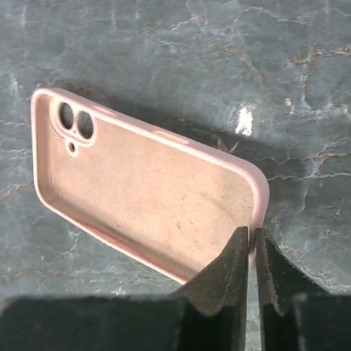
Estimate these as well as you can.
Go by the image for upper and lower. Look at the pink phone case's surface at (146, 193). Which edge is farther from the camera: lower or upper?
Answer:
the lower edge
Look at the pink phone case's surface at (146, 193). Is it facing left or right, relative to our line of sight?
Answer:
left
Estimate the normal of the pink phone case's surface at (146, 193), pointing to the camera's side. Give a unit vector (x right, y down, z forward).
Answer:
(-0.57, 0.22, -0.79)
